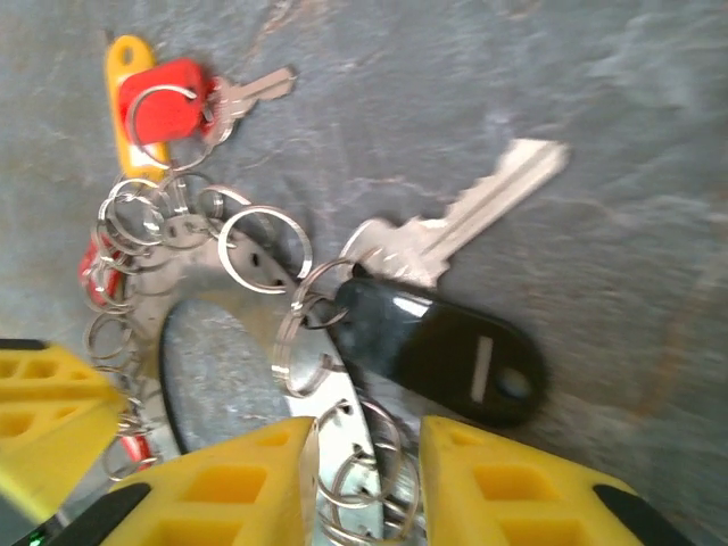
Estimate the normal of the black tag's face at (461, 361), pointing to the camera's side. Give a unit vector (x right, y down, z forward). [-0.60, 0.21, -0.77]
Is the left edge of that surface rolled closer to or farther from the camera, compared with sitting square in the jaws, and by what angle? Farther by 36 deg
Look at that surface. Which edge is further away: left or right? Left
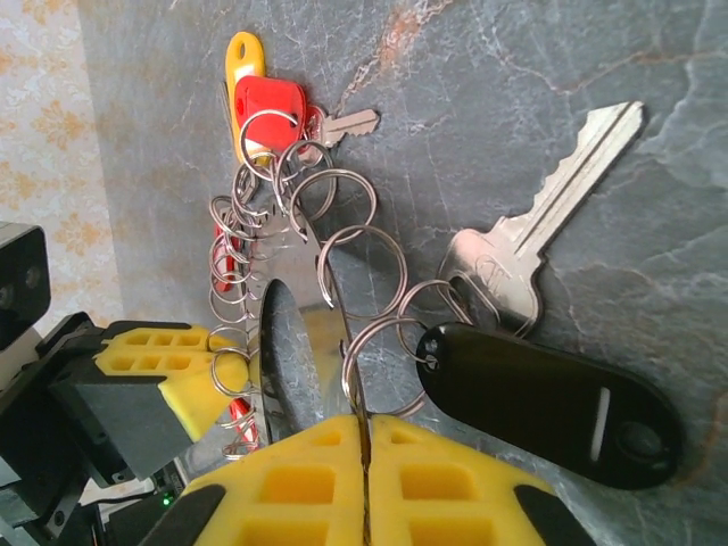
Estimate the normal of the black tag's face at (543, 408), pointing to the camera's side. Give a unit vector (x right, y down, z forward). [-0.76, 0.16, -0.63]
